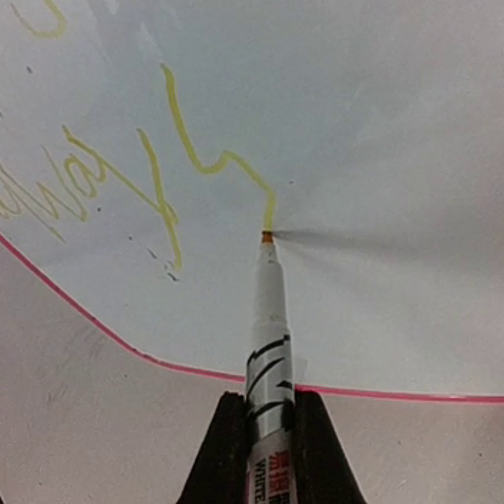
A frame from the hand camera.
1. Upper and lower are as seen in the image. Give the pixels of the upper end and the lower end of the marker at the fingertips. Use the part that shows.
(271,232) and (269,503)
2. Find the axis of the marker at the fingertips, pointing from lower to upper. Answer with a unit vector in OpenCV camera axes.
x=0.04, y=-0.59, z=0.81
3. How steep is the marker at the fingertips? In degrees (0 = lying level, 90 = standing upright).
23 degrees
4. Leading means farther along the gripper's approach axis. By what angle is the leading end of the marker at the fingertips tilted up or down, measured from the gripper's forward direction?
down by 1 degree
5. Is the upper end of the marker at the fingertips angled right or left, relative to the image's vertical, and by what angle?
0 degrees
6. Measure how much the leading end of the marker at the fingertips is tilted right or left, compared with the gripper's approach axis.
0 degrees
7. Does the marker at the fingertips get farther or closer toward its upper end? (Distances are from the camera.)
farther
